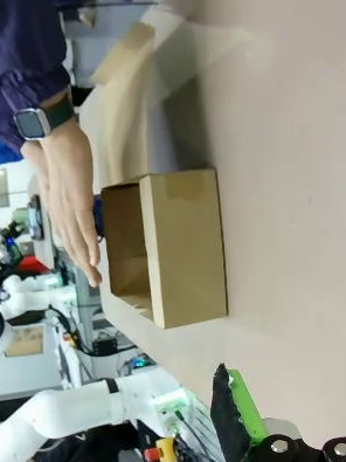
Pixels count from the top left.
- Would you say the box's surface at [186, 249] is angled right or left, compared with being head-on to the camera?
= Right
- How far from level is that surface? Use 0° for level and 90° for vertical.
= 90 degrees
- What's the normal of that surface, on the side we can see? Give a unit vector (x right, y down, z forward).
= x=0.40, y=0.03, z=-0.92
